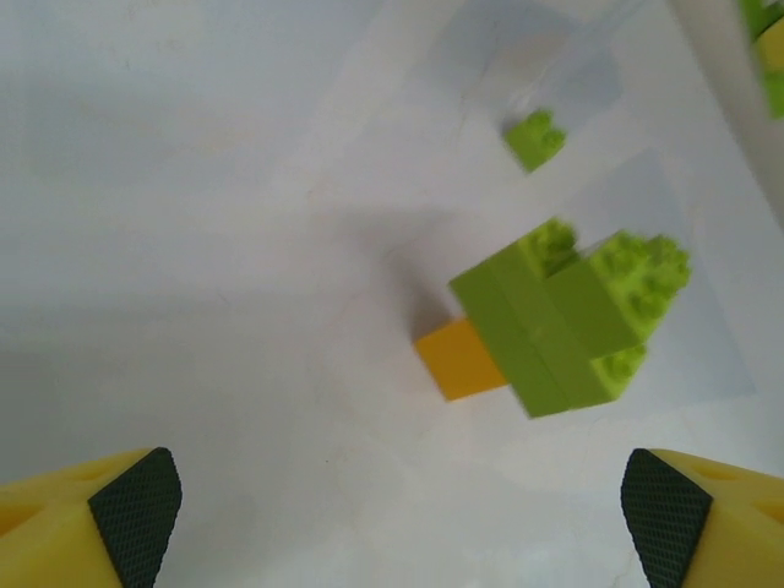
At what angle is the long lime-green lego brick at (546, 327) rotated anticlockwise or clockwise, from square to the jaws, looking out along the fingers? Anticlockwise by 34°.
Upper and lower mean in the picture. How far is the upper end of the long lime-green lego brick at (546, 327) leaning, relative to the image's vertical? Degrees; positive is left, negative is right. 32
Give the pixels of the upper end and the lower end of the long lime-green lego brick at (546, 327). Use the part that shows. (499, 252) and (597, 408)
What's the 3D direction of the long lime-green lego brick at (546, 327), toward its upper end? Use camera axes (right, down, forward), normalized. [-0.53, -0.85, 0.03]
